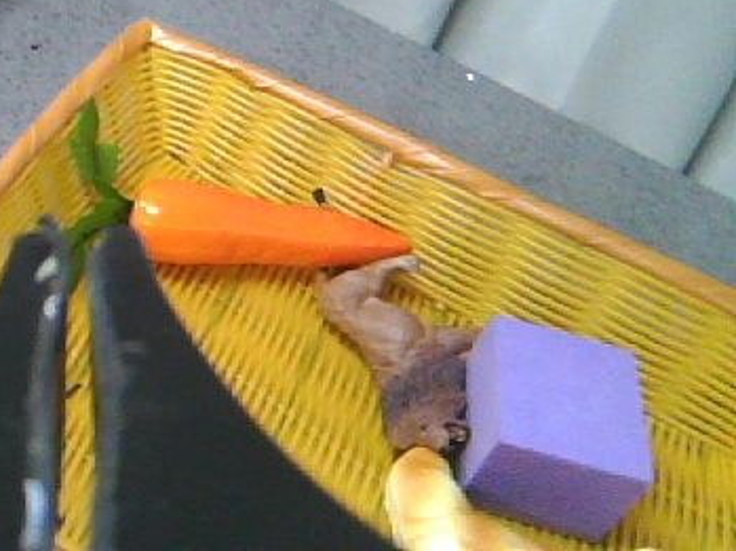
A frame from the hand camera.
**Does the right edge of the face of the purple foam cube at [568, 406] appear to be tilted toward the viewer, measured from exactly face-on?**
nope

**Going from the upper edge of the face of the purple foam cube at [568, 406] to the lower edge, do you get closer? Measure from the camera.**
yep

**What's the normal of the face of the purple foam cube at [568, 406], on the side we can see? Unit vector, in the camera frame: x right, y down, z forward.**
x=0.25, y=-0.57, z=-0.78

